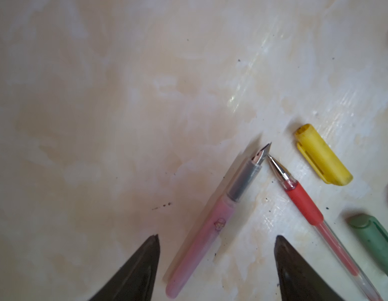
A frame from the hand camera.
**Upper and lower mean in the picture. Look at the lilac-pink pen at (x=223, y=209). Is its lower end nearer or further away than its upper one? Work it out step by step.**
Ends: lower (x=167, y=295); upper (x=267, y=141)
Axis, upper to lower (right, down, forward): x=-0.50, y=0.83, z=0.27
Result: Further away

